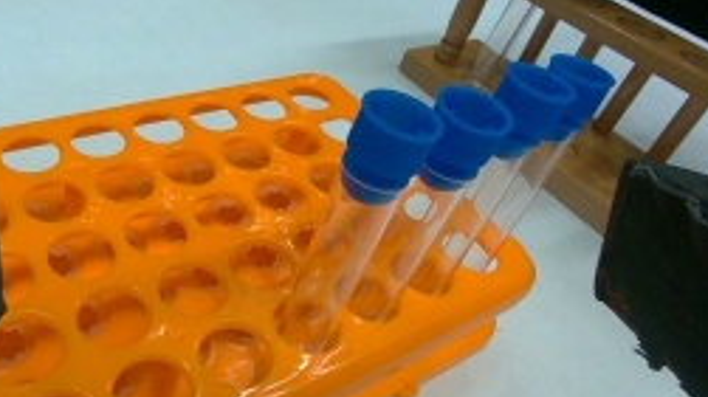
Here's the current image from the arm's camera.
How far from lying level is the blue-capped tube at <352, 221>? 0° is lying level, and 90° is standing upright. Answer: 87°
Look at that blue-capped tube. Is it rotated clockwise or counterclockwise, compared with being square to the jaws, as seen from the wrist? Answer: clockwise
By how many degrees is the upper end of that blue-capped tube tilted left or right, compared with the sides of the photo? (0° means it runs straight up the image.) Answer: right by 24°
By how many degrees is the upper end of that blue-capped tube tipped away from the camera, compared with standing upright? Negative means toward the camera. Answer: -3
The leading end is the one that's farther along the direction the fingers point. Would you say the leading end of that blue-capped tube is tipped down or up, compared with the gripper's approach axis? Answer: down
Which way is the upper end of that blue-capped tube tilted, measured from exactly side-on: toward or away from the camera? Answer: toward
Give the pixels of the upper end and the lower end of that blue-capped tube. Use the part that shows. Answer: <408, 95> and <296, 347>
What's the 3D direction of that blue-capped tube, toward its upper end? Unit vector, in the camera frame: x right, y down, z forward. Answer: [0.29, -0.69, -0.66]
